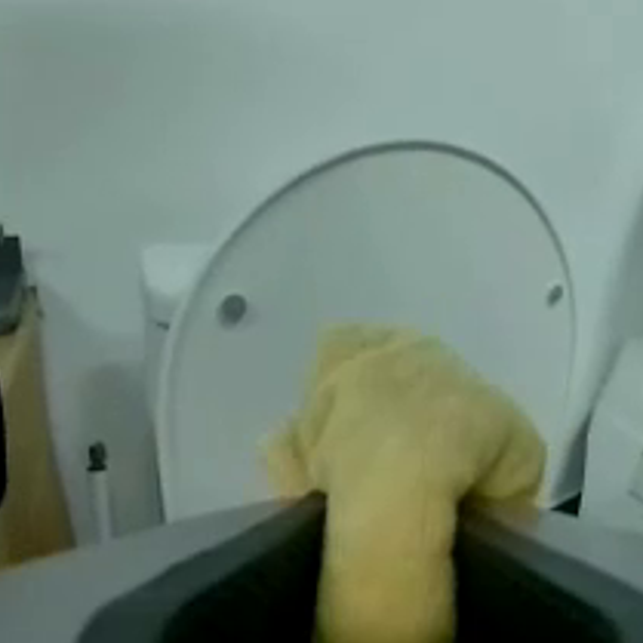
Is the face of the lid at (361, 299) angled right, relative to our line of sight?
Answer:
yes
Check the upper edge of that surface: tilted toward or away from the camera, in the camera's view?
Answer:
toward
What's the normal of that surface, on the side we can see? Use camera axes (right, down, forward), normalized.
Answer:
x=0.41, y=0.24, z=-0.88
